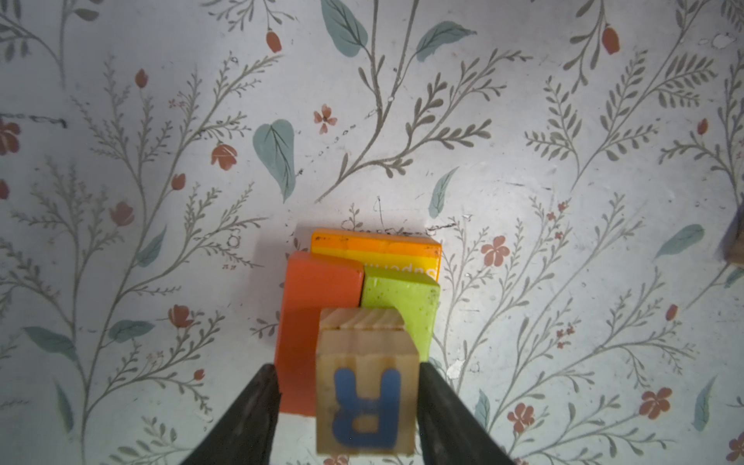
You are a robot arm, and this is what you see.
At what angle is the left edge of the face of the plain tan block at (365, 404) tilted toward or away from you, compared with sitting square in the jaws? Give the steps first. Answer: Normal (right, down, forward): x=0.09, y=0.11, z=-0.99
Line between the fingertips: x=1.00, y=0.00, z=0.09
Result: 0 degrees
